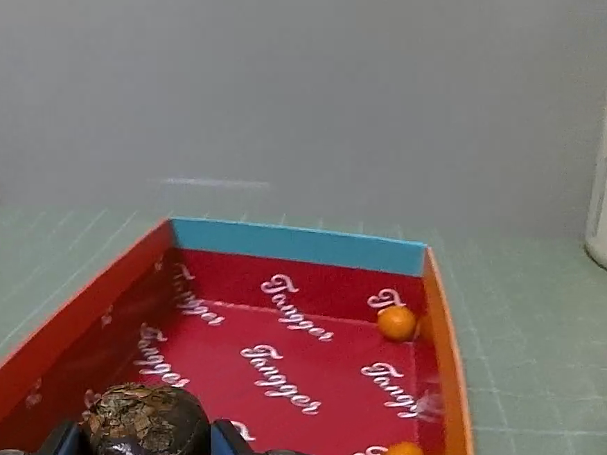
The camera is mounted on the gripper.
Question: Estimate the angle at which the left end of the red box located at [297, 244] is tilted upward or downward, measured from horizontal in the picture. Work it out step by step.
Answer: Ends: left [169, 230]; right [423, 262]
Result: up by 7°

